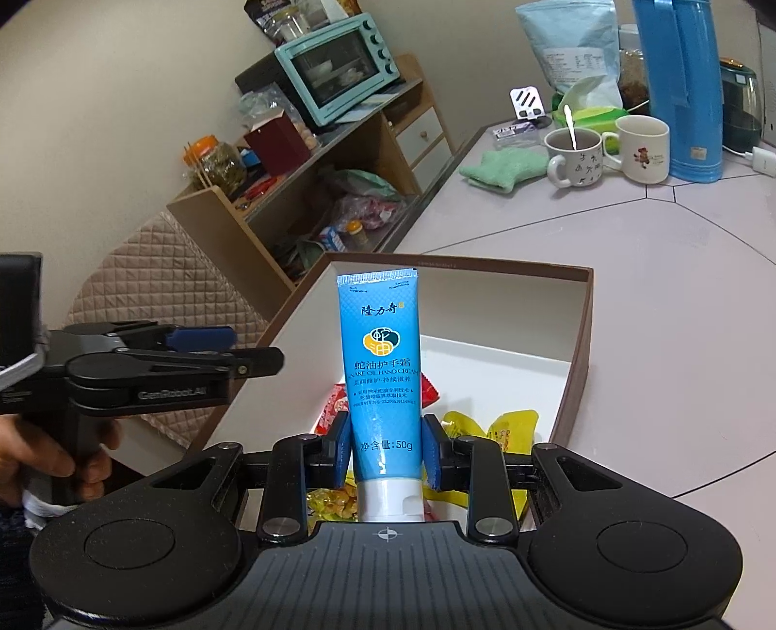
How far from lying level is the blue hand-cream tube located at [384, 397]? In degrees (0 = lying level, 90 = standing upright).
35 degrees

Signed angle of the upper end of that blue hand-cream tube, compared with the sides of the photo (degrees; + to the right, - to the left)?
-4

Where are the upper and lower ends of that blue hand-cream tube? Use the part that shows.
[375, 270] and [393, 522]

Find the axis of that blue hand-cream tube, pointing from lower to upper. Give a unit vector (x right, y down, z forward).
[-0.07, -0.99, 0.12]

